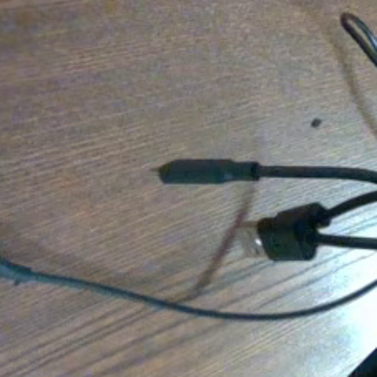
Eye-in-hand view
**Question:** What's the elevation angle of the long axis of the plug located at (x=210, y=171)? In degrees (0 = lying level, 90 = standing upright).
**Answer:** 0 deg.

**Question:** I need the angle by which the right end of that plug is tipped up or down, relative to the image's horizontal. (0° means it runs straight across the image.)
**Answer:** 1 deg up.

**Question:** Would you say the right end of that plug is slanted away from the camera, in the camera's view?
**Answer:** Yes.

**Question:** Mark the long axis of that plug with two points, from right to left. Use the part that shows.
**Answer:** (x=260, y=171) and (x=158, y=172)

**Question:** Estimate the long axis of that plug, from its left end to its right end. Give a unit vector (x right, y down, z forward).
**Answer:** [0.96, -0.08, 0.28]

